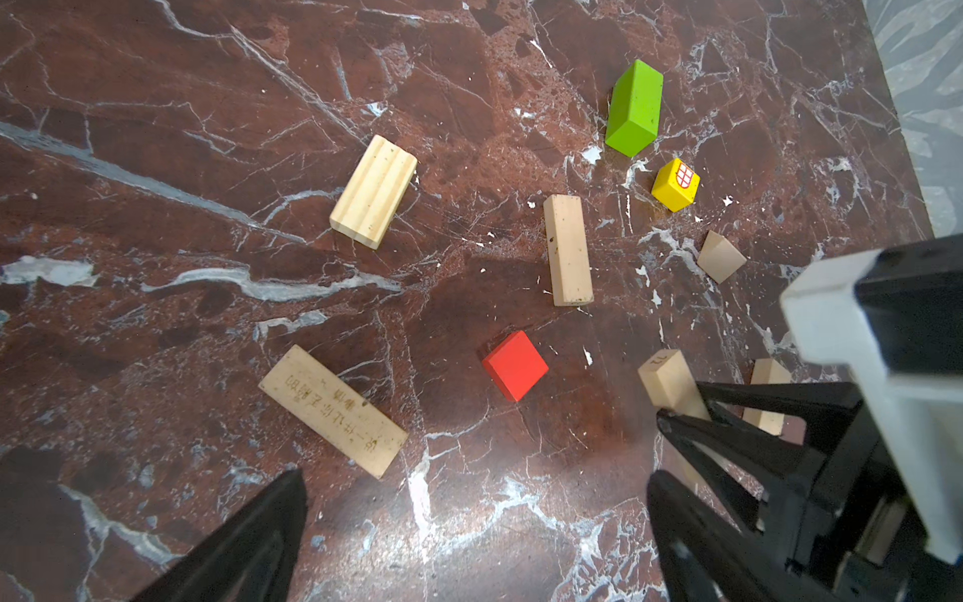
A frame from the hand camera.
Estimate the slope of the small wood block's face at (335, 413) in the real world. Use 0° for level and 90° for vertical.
0 degrees
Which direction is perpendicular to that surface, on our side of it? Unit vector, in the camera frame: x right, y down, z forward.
[0.33, -0.19, -0.92]
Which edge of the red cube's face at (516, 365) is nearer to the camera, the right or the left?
The left edge
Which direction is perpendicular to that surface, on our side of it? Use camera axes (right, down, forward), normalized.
[0.32, -0.20, -0.93]
